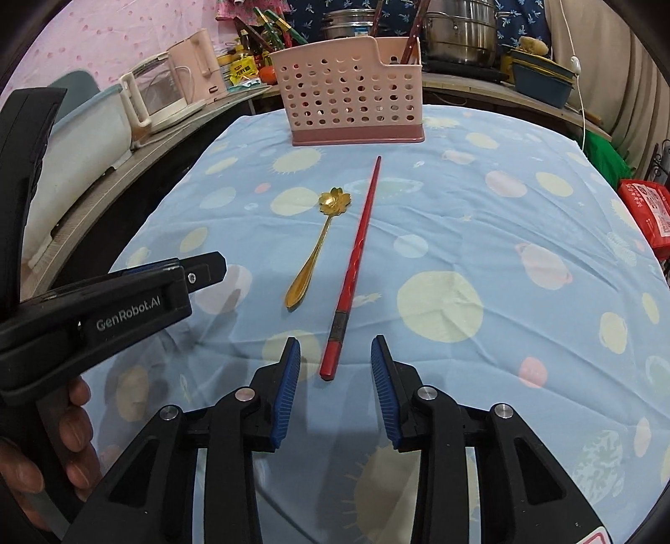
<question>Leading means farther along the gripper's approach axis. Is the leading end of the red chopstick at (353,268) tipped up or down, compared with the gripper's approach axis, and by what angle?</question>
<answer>Up by 39 degrees.</answer>
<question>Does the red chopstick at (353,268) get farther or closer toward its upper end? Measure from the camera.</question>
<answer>Farther.</answer>
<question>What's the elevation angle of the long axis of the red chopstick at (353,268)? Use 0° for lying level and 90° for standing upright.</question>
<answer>1 degree.</answer>
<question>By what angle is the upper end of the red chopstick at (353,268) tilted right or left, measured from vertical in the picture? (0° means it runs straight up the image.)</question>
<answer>Right by 14 degrees.</answer>
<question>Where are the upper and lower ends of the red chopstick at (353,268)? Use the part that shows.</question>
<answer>(379,156) and (325,380)</answer>
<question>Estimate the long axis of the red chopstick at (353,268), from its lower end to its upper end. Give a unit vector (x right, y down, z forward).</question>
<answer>(0.23, -0.76, 0.61)</answer>
